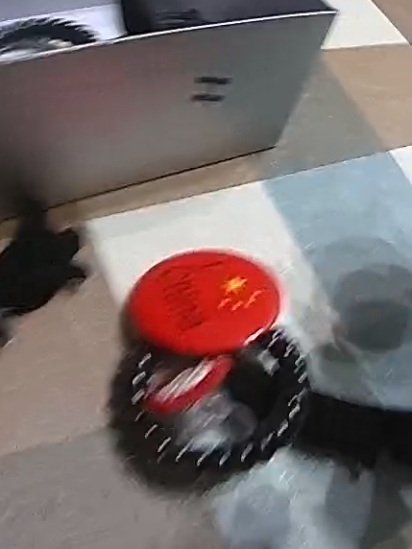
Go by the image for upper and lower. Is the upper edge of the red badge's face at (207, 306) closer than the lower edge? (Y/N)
N
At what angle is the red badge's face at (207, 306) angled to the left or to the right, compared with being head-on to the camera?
0 degrees
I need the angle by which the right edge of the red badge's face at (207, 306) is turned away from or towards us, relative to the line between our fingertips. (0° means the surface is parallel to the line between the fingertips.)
0 degrees
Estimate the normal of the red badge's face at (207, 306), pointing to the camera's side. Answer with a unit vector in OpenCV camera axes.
x=0.00, y=-0.72, z=-0.70
